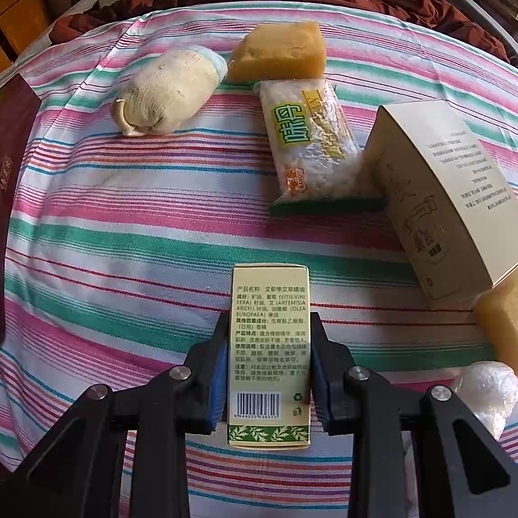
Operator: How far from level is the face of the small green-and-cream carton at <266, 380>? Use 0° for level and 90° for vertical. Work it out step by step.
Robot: Normal (right, down, forward): (-0.08, -0.29, -0.95)
Up: (-0.05, -0.29, -0.96)
Result: 2 degrees.
